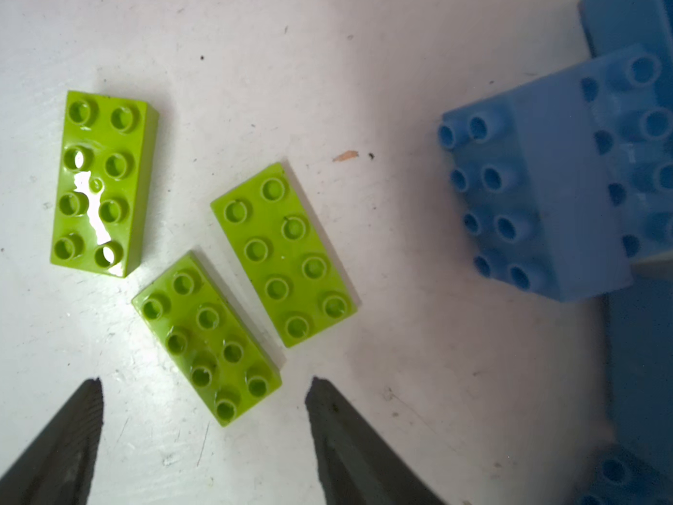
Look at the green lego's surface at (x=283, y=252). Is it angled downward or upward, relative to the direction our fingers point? upward
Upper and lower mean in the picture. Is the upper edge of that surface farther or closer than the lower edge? closer
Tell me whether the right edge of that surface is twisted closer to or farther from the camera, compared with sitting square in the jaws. closer to the camera
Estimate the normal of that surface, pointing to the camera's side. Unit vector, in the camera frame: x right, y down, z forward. [0.25, 0.18, -0.95]
